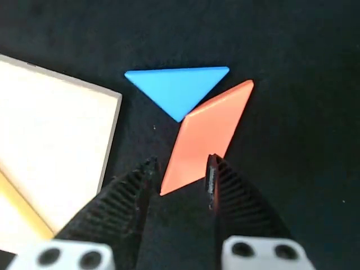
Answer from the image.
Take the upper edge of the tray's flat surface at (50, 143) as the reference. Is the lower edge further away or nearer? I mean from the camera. further away
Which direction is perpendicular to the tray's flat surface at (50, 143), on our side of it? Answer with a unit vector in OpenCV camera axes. [-0.05, 0.40, -0.92]
